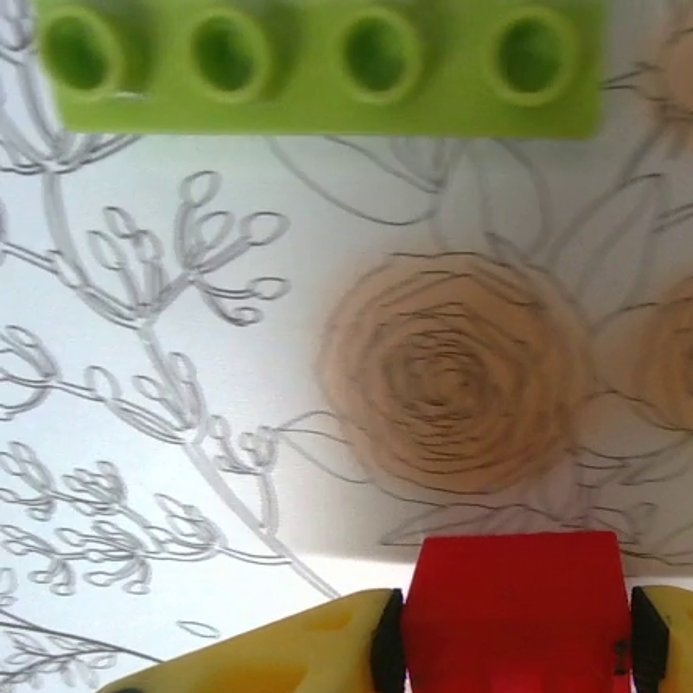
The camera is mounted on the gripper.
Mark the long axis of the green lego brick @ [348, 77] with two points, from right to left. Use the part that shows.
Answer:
[600, 85] and [44, 68]
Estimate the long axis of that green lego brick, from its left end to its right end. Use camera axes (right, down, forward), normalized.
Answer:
(0.95, 0.05, -0.30)
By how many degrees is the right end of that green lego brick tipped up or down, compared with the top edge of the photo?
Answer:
Down by 2 degrees
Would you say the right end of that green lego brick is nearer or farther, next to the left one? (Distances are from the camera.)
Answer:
Nearer
